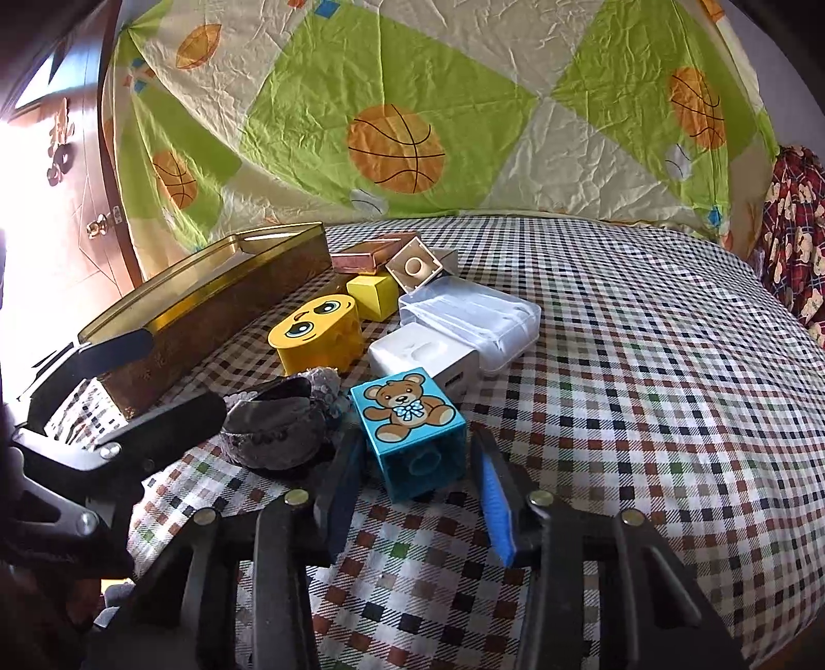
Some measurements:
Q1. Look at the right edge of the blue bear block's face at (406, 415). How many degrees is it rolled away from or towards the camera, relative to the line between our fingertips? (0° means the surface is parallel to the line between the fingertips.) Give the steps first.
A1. Normal (right, down, forward): (-0.05, -0.87, -0.49)
Line between the fingertips: (1.00, 0.00, -0.01)
Result: 3 degrees towards the camera

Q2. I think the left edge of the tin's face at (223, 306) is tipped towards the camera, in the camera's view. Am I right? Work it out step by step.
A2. Normal (right, down, forward): (0.91, 0.14, -0.40)
Result: yes

